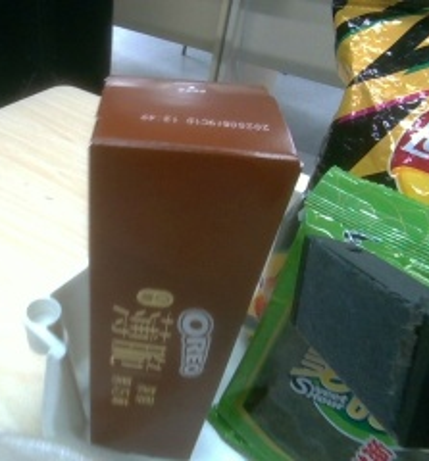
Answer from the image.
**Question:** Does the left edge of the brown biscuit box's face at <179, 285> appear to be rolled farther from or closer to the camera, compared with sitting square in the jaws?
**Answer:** farther from the camera

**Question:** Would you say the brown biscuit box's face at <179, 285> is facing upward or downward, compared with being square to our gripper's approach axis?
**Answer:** downward

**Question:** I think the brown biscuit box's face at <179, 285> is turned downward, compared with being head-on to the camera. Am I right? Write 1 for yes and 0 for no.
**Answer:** 1

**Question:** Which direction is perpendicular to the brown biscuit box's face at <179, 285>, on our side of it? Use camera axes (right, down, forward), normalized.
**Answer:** (0.05, 0.62, -0.78)

